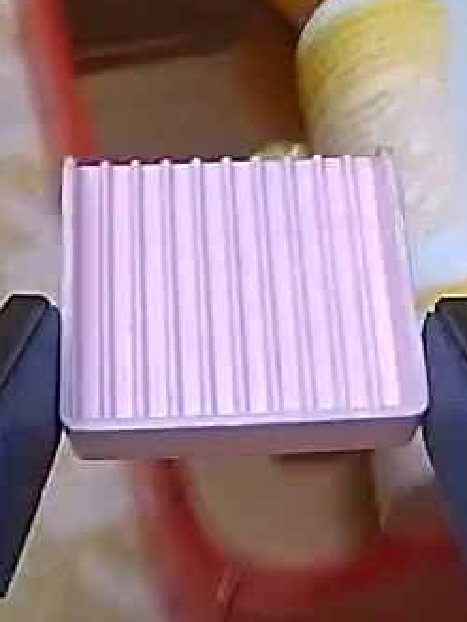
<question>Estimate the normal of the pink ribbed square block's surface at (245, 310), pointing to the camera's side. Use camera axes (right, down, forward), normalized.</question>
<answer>x=0.00, y=-0.51, z=-0.86</answer>
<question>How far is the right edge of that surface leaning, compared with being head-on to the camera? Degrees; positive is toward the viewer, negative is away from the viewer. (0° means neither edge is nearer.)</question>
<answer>0</answer>
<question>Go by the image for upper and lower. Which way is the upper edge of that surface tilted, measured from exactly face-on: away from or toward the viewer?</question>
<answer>Away from the viewer.</answer>
